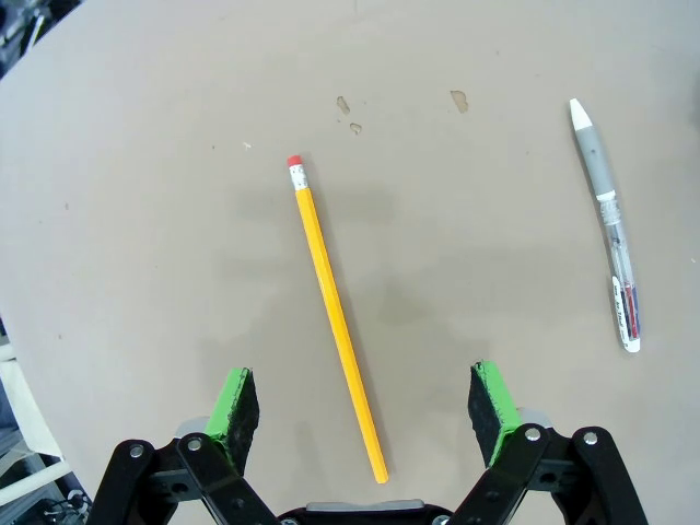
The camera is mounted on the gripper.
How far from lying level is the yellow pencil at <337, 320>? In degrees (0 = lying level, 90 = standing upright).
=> 0°
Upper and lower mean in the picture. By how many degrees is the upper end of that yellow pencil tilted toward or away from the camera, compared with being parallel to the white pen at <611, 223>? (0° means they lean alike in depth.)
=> 0°
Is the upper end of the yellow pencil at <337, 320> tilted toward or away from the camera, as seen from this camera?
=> Toward
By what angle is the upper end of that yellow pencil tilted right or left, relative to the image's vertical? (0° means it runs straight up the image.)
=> Left by 15°
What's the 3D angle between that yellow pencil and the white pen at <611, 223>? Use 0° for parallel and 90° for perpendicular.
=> 4°
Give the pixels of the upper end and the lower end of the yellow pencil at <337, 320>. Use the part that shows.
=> <293, 156> and <383, 483>
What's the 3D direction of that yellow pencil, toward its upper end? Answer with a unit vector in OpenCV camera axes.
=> [-0.25, -0.96, -0.09]
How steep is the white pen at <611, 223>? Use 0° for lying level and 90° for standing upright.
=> 1°
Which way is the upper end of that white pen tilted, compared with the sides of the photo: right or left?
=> Left
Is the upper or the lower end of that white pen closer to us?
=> Upper
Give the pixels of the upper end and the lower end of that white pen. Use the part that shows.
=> <574, 98> and <631, 352>
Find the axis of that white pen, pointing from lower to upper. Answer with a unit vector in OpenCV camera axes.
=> [-0.32, -0.94, -0.10]
